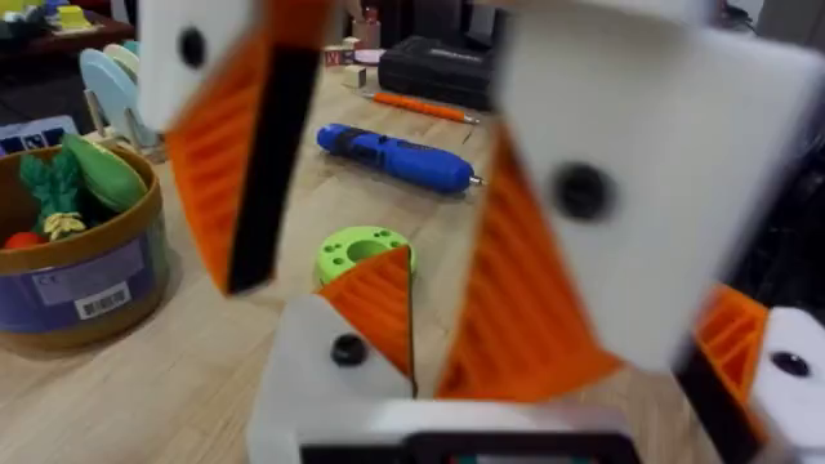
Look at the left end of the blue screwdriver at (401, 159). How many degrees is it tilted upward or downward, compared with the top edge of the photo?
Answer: 19° upward.
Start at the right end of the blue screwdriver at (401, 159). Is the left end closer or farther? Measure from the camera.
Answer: Farther.
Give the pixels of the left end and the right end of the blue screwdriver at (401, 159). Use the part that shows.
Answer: (318, 130) and (481, 186)
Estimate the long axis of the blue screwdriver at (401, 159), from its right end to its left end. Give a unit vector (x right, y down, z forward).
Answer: [-0.86, -0.35, 0.37]
